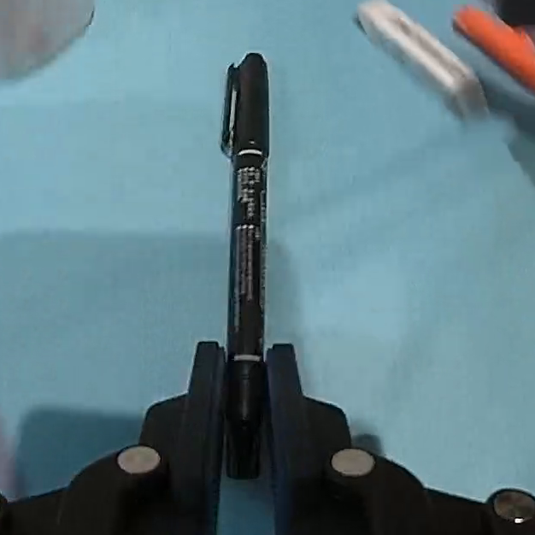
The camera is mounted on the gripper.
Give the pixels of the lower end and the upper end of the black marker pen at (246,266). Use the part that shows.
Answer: (245,479) and (248,52)
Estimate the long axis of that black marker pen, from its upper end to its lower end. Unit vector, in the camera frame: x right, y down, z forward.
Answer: [0.01, 0.90, -0.43]
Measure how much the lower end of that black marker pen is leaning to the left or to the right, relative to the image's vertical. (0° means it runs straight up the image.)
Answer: 0 degrees
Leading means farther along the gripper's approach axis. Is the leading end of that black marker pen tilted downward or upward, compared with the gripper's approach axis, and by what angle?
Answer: Up by 45 degrees
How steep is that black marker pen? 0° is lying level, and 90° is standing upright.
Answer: 1 degree
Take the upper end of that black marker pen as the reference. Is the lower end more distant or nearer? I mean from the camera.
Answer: Nearer
